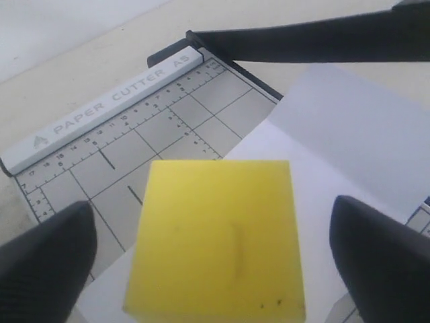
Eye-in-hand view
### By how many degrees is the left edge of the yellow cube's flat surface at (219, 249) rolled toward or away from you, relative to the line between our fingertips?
5 deg away

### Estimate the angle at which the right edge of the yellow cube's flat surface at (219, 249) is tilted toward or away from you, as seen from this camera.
2 deg toward

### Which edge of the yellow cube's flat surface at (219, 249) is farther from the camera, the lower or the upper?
upper

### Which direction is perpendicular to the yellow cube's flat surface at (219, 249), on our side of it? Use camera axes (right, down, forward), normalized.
(-0.04, -0.55, -0.83)

